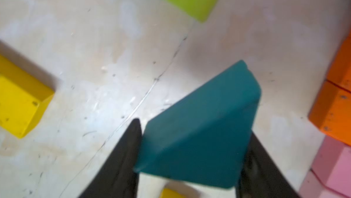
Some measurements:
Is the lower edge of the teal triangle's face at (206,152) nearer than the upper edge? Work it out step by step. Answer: Normal (right, down, forward): x=-0.03, y=0.50, z=-0.86
Result: No.
